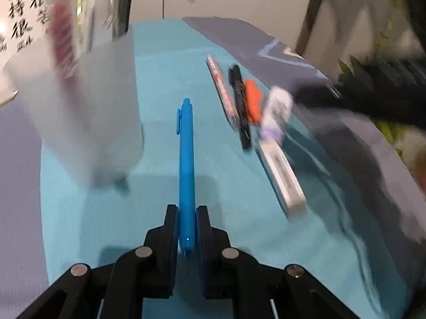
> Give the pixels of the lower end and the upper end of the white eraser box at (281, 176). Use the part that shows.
(300, 214) and (261, 138)
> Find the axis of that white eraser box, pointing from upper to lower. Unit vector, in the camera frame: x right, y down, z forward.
x=0.30, y=0.78, z=-0.54
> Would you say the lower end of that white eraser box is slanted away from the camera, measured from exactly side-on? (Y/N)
N
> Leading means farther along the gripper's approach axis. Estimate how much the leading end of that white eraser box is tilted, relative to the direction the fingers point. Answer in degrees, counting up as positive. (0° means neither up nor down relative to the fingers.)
38
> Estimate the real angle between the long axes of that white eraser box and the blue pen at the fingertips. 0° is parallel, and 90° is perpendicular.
12°
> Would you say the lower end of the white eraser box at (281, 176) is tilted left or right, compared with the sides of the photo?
Right
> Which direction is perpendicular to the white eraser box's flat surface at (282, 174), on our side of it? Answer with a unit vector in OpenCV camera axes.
x=-0.06, y=-0.55, z=-0.84
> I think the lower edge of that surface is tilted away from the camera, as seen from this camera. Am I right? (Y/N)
N
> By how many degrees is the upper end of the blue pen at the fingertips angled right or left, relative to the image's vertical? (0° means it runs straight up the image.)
Left by 1°
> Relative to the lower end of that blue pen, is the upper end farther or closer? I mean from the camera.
Farther
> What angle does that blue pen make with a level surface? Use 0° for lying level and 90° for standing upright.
0°
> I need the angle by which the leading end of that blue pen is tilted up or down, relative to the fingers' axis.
Up by 38°
